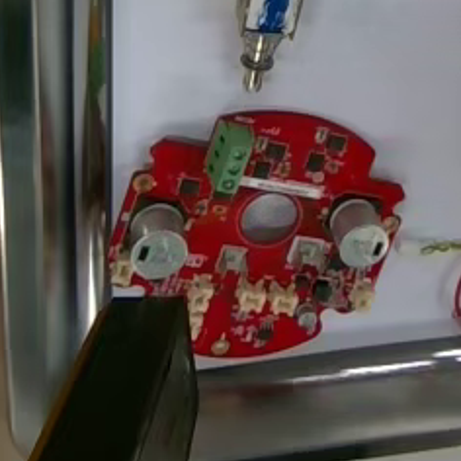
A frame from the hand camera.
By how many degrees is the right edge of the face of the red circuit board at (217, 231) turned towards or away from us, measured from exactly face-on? 9° away from us
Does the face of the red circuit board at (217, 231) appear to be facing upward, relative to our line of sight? no
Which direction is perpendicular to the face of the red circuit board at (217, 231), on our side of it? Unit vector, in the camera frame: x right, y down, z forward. [0.14, 0.55, -0.83]
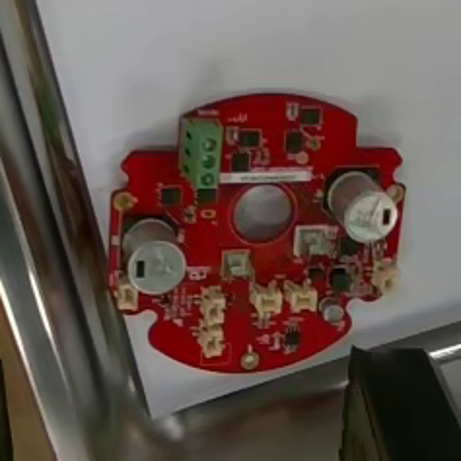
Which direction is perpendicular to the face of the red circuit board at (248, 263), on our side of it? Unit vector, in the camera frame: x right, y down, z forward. [0.24, 0.43, -0.87]
